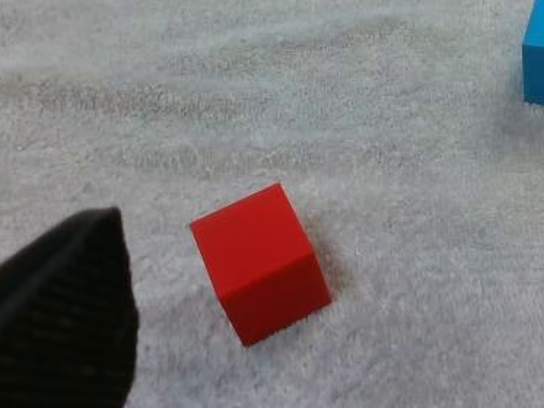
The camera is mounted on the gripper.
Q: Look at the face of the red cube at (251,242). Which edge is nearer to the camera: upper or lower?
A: the lower edge
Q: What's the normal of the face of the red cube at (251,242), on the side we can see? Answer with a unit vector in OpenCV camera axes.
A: (-0.22, -0.57, -0.79)
